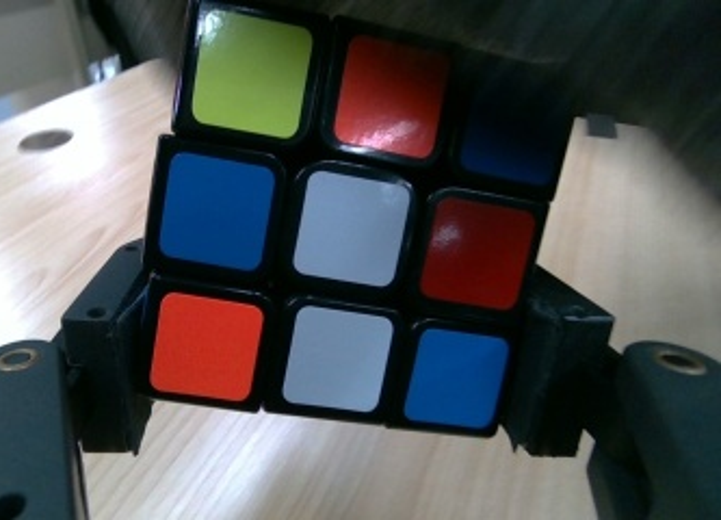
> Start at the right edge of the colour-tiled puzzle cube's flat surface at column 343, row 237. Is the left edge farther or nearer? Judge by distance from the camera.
nearer
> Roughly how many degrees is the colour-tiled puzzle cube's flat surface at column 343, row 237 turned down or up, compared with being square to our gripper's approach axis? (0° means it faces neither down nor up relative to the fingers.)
up by 11 degrees
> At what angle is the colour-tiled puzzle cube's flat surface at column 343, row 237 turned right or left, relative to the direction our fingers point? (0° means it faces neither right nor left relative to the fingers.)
left by 1 degree
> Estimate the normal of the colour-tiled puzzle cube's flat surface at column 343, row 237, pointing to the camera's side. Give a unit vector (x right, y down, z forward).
x=0.19, y=0.12, z=-0.97
